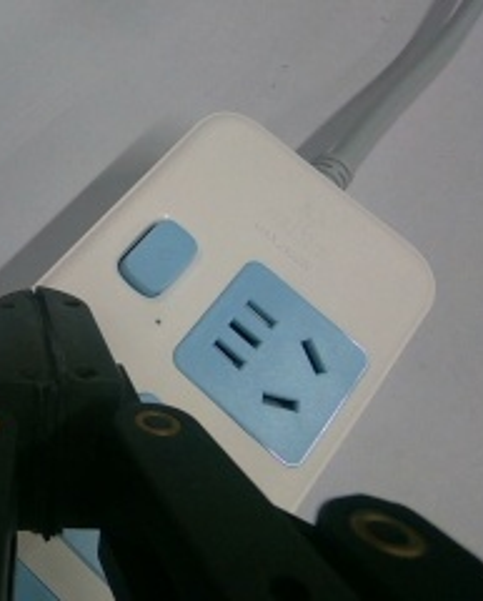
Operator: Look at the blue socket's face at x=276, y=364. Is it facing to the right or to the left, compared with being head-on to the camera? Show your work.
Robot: Normal (right, down, forward): (0.47, -0.32, -0.82)
Result: to the right
